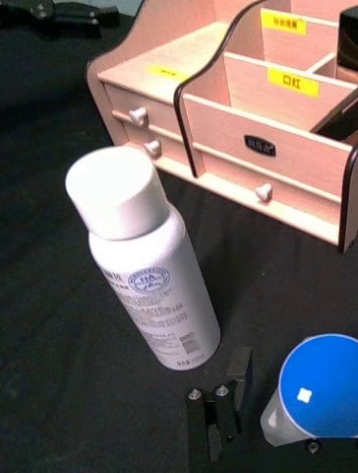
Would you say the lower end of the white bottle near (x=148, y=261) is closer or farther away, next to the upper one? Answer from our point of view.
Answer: Farther away
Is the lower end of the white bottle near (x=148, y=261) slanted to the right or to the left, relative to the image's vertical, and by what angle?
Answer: To the right by 25 degrees
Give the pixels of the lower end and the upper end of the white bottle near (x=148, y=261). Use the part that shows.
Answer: (x=198, y=365) and (x=96, y=150)
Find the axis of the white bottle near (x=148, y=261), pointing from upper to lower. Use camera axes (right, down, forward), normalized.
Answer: x=0.27, y=0.74, z=0.61
